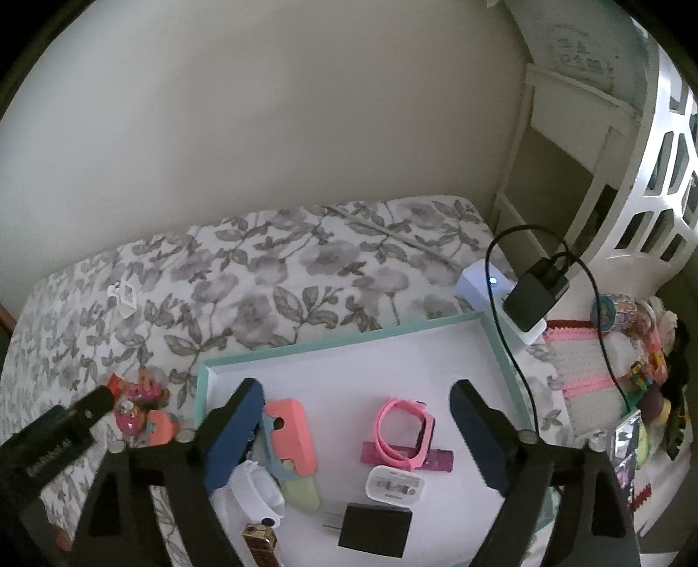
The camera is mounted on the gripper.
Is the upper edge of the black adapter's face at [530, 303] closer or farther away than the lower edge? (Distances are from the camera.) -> closer
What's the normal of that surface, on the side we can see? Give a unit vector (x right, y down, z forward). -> x=-0.85, y=0.45, z=-0.29
